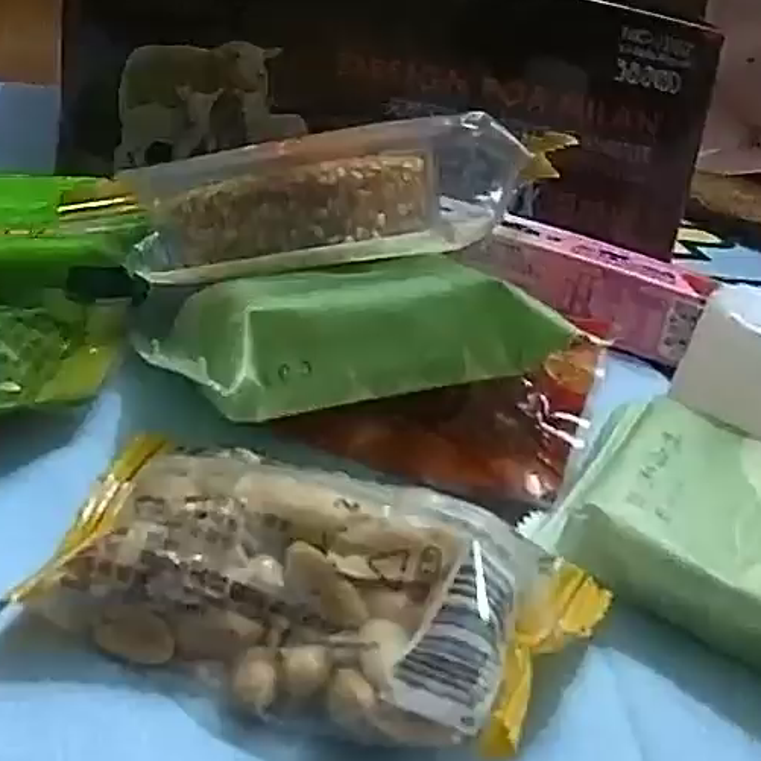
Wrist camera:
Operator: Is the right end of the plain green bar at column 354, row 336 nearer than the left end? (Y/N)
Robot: N
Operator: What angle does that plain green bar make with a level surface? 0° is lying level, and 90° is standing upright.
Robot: 9°
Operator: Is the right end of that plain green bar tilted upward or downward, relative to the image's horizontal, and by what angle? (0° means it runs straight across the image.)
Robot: 4° up
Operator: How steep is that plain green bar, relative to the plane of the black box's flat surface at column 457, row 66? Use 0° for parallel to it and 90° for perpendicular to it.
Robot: 2°
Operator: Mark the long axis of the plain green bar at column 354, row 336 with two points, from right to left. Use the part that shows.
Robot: column 577, row 323 and column 130, row 356
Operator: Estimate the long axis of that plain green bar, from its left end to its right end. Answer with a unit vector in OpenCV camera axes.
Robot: [0.98, -0.08, 0.20]
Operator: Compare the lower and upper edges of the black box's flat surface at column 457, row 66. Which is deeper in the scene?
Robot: Lower
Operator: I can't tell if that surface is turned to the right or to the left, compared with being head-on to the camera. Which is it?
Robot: Right
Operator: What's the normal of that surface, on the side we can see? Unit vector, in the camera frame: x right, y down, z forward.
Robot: [0.18, 0.47, -0.86]
